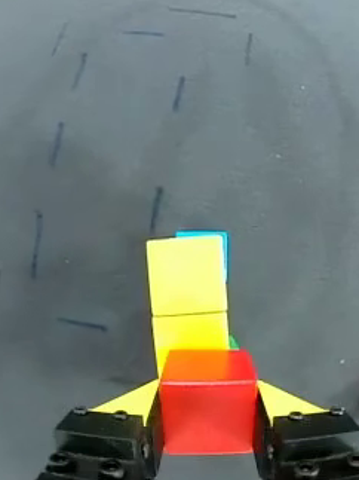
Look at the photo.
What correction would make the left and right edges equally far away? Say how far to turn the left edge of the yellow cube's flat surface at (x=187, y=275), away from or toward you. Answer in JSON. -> {"turn": "none", "degrees": 0}
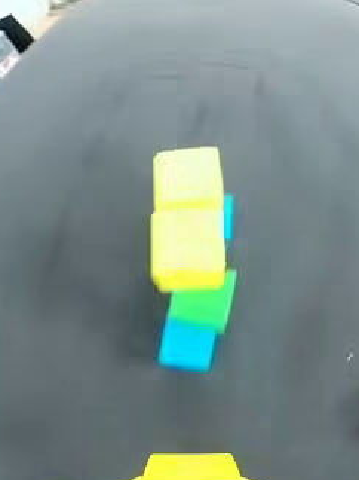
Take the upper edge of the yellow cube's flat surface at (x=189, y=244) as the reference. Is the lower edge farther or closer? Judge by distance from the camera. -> Closer.
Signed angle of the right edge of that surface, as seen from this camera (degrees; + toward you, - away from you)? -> 3
